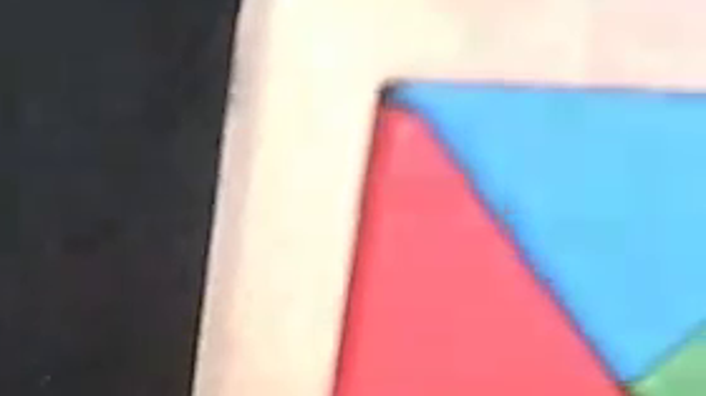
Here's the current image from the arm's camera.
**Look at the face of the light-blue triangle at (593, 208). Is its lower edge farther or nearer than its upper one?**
farther

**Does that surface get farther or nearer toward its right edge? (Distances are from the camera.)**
farther

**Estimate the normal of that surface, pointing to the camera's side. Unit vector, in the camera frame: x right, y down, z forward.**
x=0.28, y=0.13, z=-0.95

